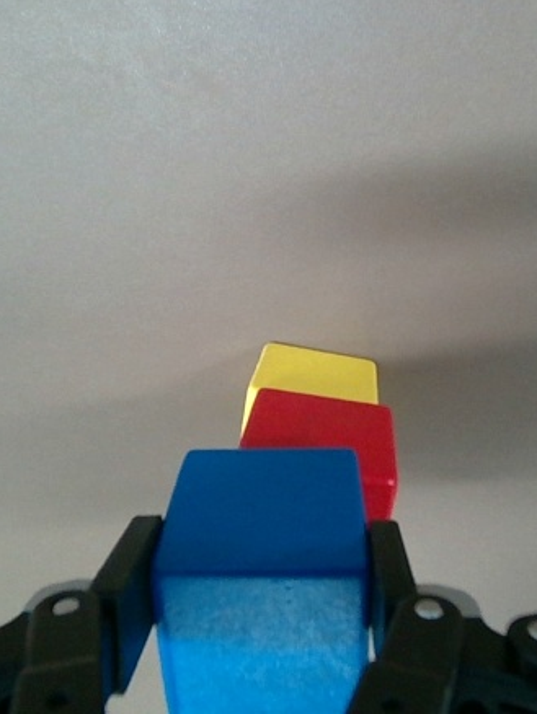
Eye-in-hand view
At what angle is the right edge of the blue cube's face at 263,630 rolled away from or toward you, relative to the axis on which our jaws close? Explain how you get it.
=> Normal (right, down, forward): x=-0.08, y=0.33, z=-0.94
Line between the fingertips: x=1.00, y=-0.01, z=-0.06
Result: Toward me by 2 degrees.
